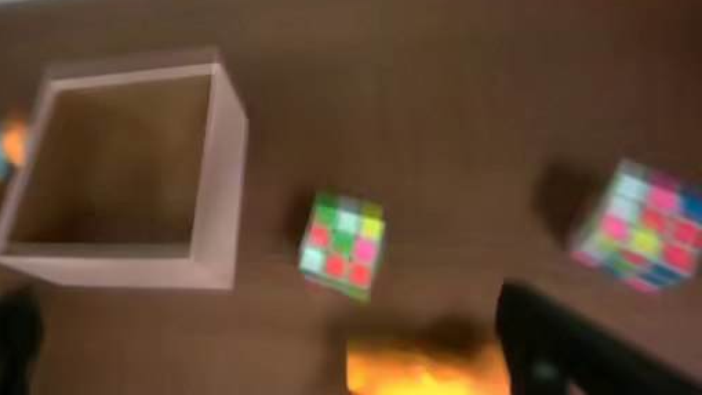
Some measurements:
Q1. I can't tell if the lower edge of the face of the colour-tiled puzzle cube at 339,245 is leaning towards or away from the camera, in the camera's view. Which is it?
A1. Towards the camera.

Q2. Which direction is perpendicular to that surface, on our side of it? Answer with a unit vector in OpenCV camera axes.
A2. [-0.04, -0.34, -0.94]

